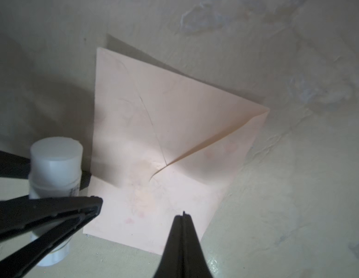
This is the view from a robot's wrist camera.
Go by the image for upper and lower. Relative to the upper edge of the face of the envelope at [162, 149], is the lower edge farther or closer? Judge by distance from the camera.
Farther.
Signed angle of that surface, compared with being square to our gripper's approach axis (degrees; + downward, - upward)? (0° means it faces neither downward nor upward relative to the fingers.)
-5
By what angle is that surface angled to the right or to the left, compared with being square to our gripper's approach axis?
Left by 2°.
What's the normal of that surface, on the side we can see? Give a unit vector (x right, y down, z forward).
[-0.04, 0.38, -0.93]
